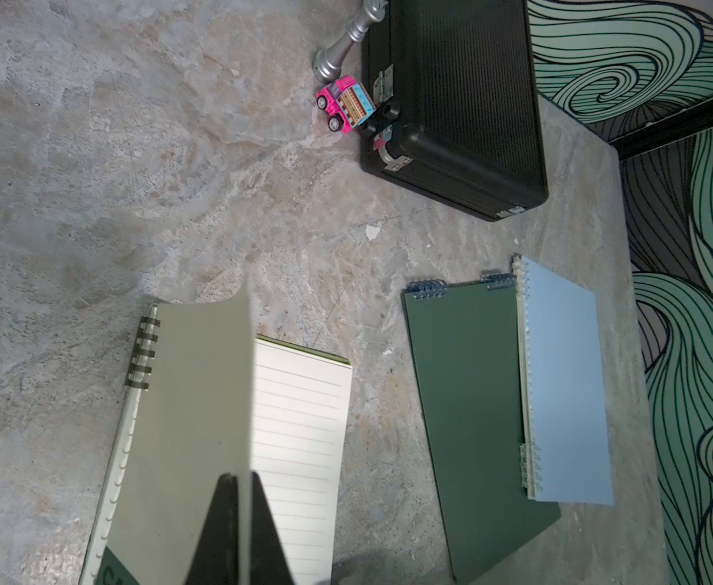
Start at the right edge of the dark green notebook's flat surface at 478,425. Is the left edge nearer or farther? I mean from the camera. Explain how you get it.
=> Normal (right, down, forward): (0.65, -0.16, -0.74)
Result: Nearer
